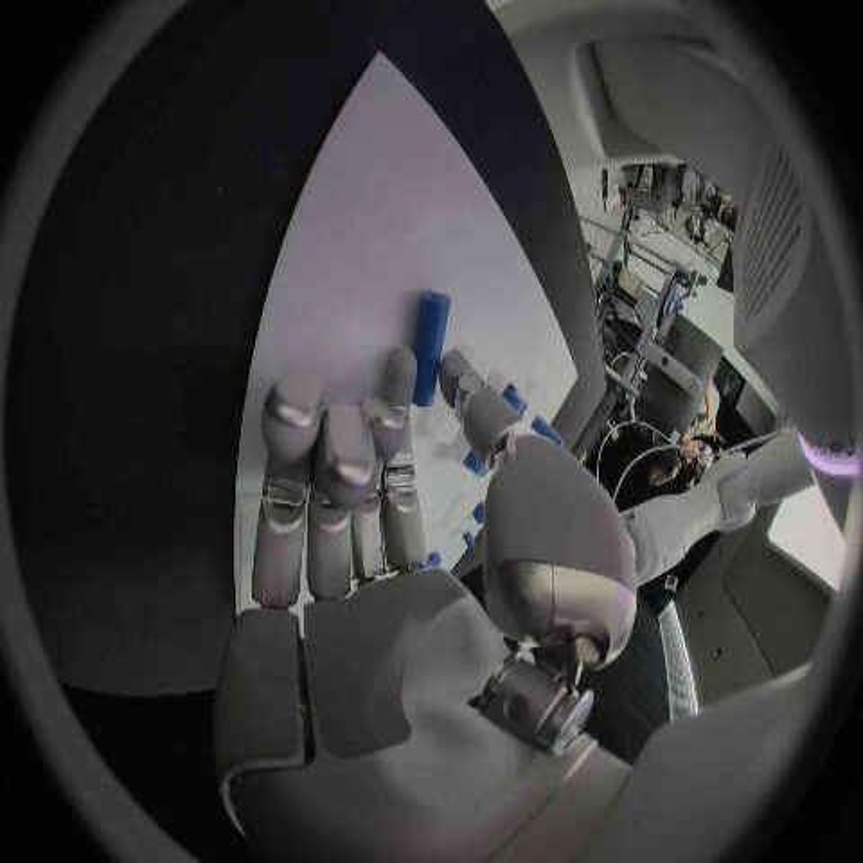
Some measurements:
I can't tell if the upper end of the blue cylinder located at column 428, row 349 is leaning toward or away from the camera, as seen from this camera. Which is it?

Toward.

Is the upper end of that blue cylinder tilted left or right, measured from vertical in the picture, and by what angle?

7 degrees right.

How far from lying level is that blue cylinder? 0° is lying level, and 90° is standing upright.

0 degrees.

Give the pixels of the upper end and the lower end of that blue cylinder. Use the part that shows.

column 435, row 292 and column 422, row 406

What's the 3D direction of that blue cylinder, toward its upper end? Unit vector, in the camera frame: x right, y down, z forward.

[0.14, -0.75, -0.65]

